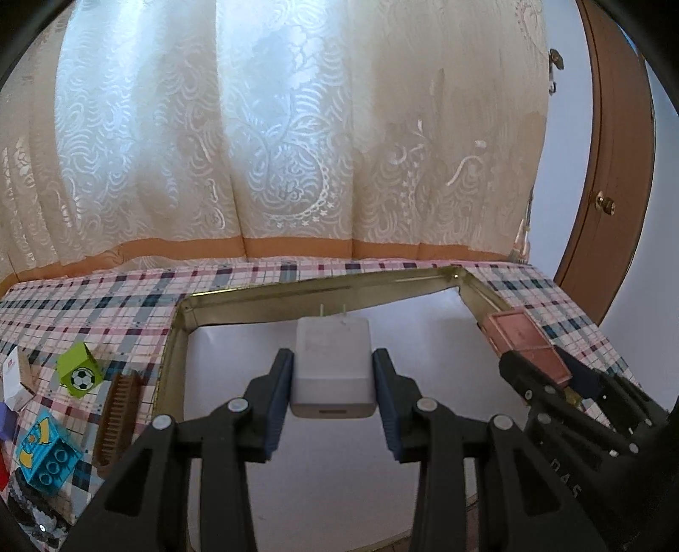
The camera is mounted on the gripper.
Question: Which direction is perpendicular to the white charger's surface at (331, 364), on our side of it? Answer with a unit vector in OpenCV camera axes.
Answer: [0.04, -0.73, -0.68]

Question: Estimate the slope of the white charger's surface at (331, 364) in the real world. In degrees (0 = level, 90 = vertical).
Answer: 13°.

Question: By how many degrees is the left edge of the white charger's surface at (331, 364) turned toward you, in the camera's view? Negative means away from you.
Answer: 1

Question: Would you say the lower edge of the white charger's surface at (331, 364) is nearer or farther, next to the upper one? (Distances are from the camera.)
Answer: Nearer.

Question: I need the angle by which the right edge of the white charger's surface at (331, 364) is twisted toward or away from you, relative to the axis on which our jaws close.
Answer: 0°.

